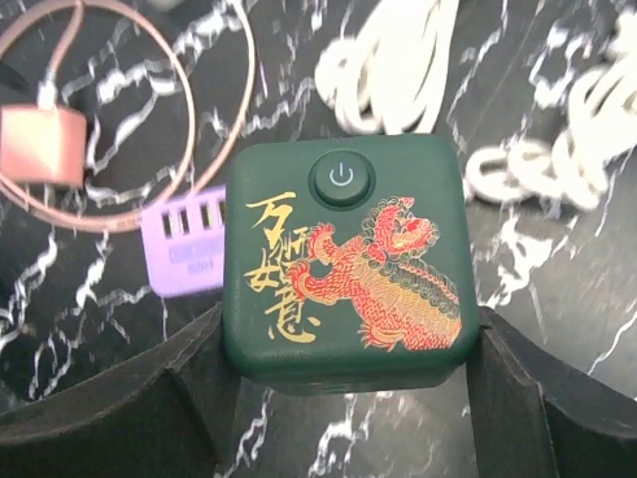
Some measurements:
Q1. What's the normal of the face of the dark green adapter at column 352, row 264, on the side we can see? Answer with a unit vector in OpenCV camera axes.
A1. (-0.13, -0.33, -0.93)

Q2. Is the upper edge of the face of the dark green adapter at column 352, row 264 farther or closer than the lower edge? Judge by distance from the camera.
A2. farther

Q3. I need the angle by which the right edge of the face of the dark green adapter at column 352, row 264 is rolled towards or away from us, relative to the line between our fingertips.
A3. 1° towards

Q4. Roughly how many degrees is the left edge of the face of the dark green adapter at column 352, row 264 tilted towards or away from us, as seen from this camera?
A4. 4° away

